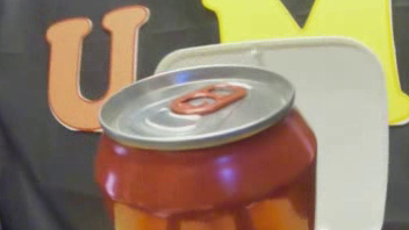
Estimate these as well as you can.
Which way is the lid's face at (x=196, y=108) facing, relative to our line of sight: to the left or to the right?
To the left
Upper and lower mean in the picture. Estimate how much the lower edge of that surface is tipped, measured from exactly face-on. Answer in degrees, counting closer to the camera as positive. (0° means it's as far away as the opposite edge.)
63
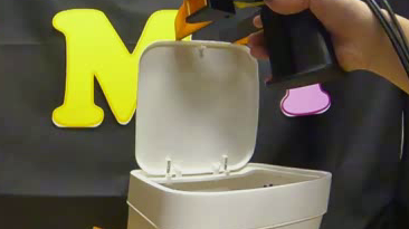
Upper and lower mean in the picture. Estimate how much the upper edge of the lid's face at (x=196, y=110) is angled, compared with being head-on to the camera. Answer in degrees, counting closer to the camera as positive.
4
